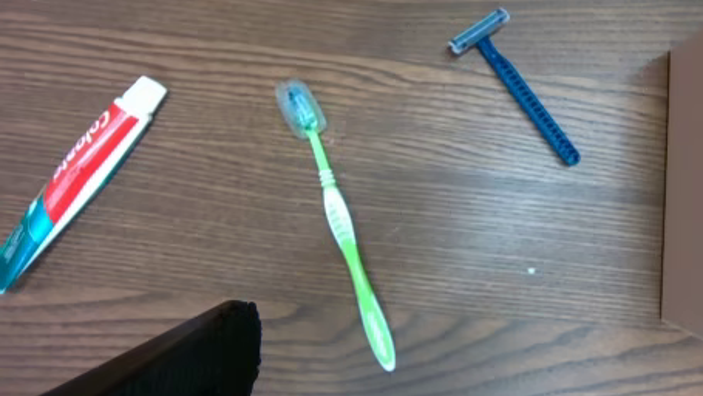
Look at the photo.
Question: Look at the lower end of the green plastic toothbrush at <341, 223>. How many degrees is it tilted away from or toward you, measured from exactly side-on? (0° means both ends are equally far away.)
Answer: 3 deg toward

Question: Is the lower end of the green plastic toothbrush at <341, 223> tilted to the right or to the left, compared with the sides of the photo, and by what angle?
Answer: 18 deg right

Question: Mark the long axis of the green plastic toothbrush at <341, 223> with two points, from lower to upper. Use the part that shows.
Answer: <390, 371> and <294, 78>

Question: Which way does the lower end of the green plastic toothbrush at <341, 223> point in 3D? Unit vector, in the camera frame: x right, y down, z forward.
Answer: [0.31, 0.95, -0.09]

